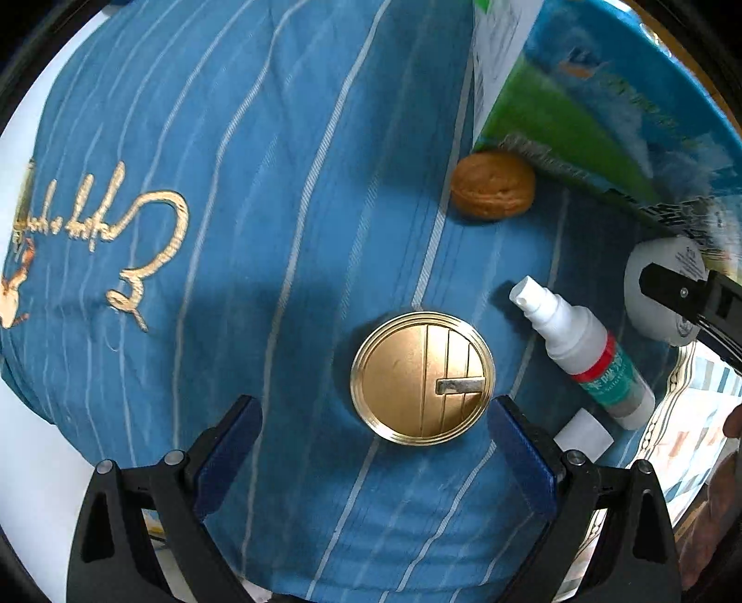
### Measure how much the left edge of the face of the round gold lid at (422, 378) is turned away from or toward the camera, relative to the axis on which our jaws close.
Away by 3°.

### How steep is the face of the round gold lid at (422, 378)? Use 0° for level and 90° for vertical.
2°.

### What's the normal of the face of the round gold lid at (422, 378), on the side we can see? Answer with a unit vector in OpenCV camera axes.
(-0.05, 0.05, -1.00)

